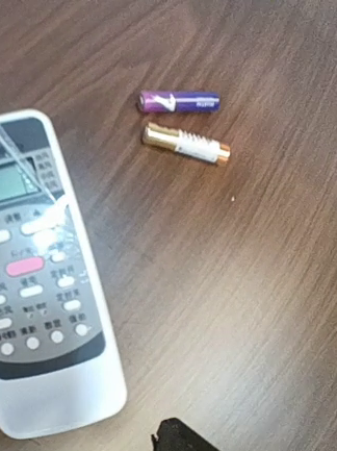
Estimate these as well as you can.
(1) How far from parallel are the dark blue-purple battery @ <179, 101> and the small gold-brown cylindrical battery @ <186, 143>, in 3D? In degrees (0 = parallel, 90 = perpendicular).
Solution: 19 degrees
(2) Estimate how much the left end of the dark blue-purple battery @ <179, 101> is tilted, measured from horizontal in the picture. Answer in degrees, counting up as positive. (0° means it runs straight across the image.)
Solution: 1
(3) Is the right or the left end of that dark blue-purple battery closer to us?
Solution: left
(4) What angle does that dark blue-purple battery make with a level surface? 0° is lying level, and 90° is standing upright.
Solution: 1 degree
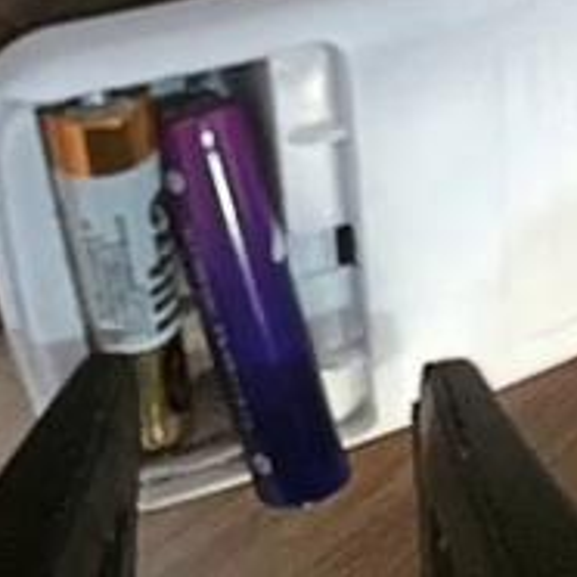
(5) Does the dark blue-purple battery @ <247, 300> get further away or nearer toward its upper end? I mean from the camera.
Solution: nearer
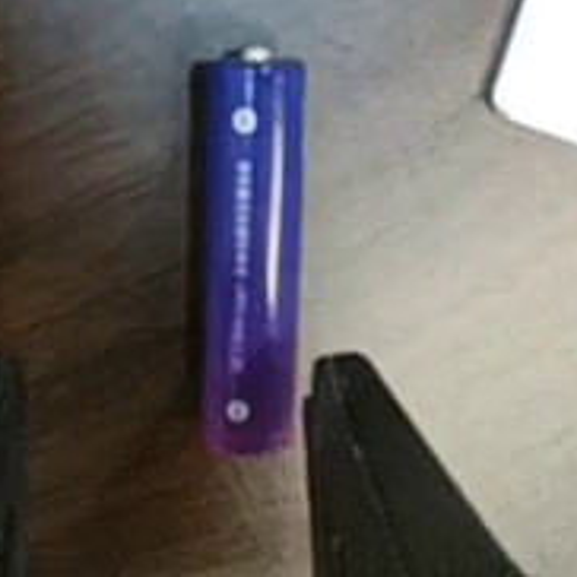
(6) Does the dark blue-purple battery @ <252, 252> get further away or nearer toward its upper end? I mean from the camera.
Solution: nearer
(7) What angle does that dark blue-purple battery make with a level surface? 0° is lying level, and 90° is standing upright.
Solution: 4 degrees
